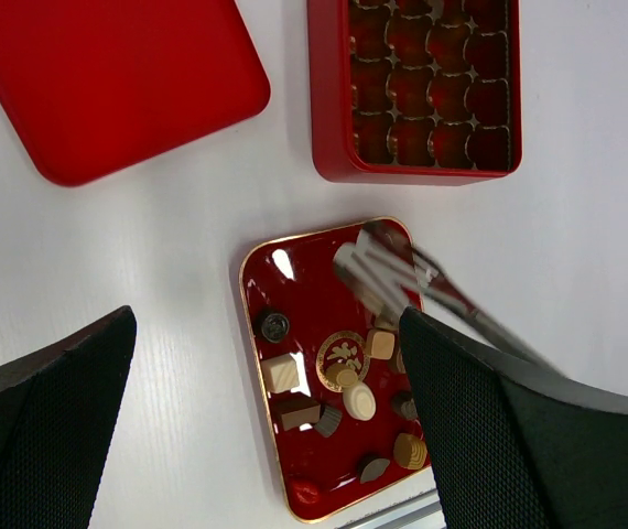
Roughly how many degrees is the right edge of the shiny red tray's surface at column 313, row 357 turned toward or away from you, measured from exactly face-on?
away by 28°
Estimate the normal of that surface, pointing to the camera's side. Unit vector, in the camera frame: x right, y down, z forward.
(0.46, 0.01, -0.89)
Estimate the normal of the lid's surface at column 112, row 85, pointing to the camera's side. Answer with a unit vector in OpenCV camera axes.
(0.45, 0.02, -0.89)
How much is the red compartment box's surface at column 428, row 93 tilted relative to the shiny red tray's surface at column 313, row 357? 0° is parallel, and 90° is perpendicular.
5°
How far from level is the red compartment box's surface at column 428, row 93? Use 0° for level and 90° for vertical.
5°
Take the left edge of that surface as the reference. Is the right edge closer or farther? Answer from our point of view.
farther
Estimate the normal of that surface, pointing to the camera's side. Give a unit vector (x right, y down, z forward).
(0.38, 0.02, -0.93)
